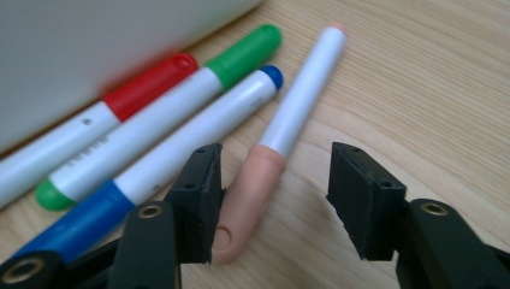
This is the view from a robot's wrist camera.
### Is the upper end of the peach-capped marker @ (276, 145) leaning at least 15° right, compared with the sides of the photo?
Yes

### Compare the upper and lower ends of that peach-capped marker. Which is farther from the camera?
Upper

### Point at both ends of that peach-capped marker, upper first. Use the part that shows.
(340, 24) and (213, 263)

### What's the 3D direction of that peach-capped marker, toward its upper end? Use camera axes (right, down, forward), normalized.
[0.46, -0.80, 0.38]

